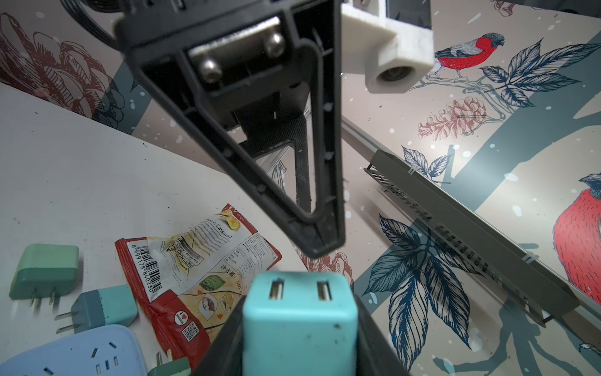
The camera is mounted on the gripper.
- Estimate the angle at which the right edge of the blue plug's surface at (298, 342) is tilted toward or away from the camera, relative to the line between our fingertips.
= 0°
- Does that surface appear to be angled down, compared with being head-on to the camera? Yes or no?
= Yes
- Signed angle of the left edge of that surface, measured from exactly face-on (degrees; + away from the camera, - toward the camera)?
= 0
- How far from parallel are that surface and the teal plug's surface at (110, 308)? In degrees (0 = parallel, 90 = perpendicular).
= 81°
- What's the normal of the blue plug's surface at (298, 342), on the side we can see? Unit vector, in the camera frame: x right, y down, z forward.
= (0.02, 0.07, -1.00)
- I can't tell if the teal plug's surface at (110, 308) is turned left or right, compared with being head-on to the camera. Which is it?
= Right
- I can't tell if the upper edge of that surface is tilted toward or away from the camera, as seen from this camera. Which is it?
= Away
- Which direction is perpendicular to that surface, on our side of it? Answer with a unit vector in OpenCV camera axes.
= (0.66, -0.73, -0.19)
